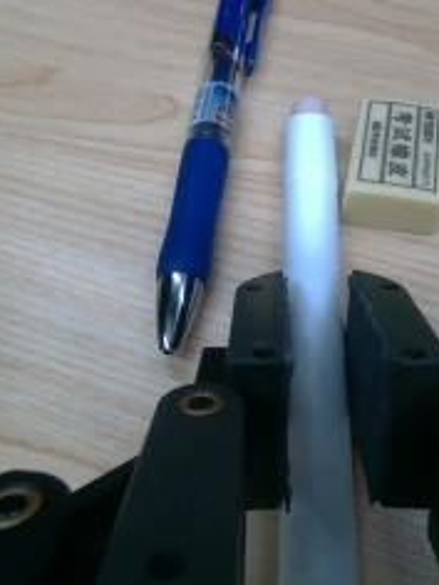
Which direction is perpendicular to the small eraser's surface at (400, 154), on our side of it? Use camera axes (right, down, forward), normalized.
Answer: (-0.08, -0.48, -0.87)
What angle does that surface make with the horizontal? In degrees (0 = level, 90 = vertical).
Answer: 1°
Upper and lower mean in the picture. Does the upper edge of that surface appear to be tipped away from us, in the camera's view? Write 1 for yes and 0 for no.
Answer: 1
